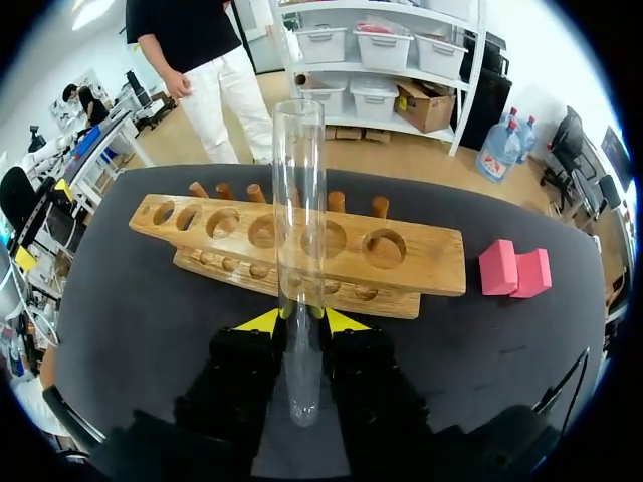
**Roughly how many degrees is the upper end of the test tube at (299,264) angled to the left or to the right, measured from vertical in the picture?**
Left by 1°.

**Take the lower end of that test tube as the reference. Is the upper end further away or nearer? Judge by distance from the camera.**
Nearer.

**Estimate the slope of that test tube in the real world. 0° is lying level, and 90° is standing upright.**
32°.

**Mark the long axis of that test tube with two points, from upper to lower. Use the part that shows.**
(298,99) and (305,426)

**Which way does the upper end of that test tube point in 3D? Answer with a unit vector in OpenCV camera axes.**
(-0.01, -1.00, -0.09)

